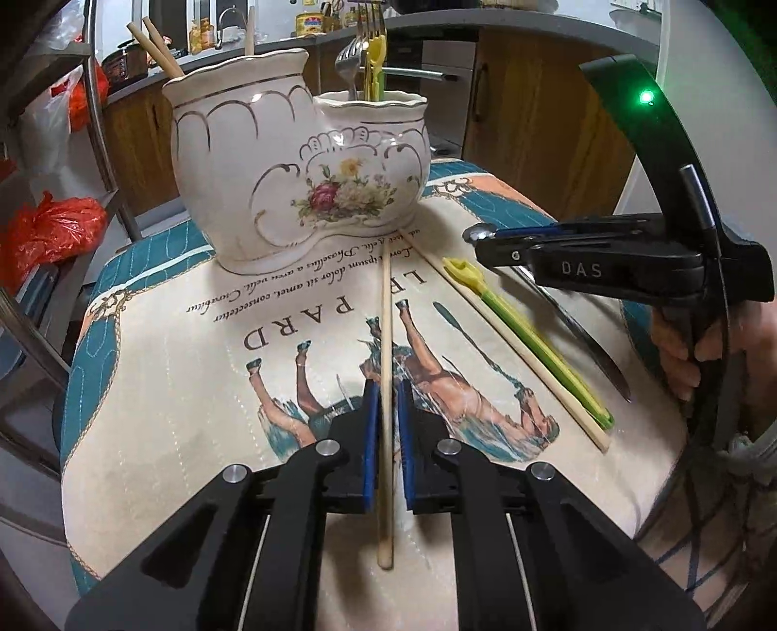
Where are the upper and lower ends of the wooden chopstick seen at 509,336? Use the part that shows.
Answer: 397,230 and 608,450
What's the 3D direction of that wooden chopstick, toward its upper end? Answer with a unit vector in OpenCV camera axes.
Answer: x=-0.51, y=-0.65, z=0.56
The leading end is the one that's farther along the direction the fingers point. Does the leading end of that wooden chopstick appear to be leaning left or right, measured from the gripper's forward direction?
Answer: Left.
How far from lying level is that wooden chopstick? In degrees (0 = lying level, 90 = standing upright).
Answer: 1°.
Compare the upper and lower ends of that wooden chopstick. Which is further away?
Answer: Upper.
